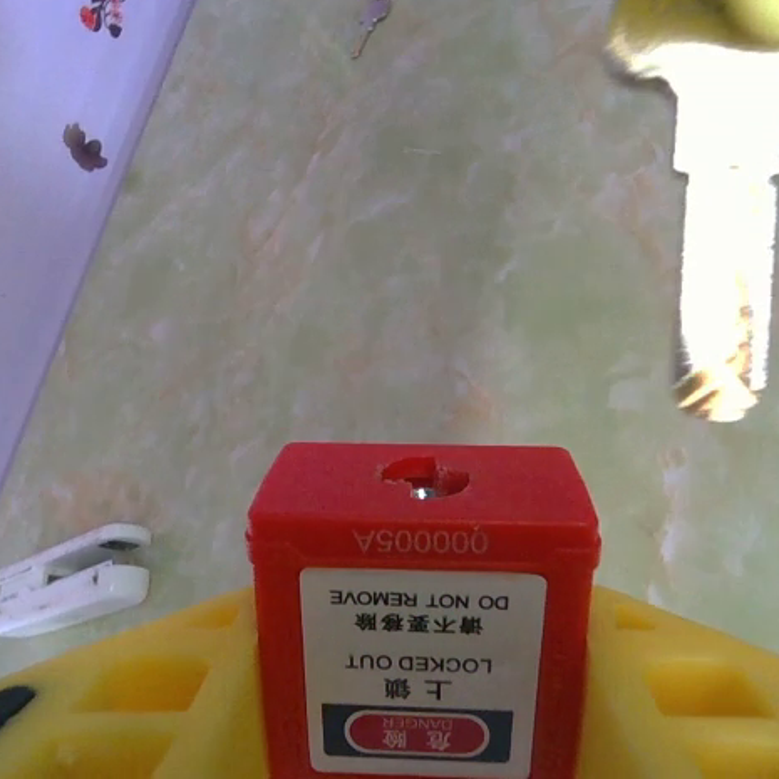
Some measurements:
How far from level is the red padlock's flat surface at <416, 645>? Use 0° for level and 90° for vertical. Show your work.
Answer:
Normal (right, down, forward): [-0.07, 0.31, -0.95]
Up: [-0.52, -0.37, -0.77]
Result: 49°
